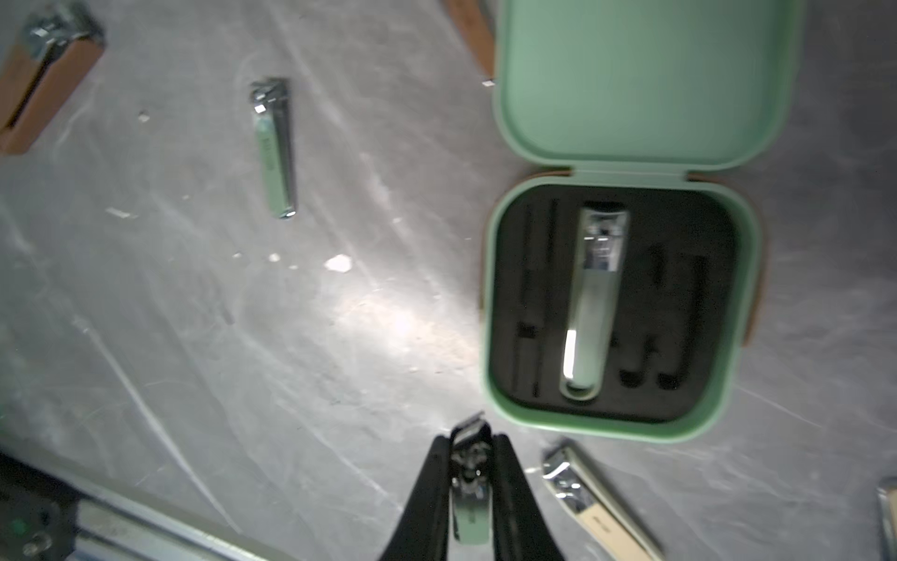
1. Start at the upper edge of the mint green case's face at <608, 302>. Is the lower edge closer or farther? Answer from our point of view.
farther
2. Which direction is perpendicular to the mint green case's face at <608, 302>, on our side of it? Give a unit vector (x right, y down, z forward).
[-0.13, 0.23, -0.96]
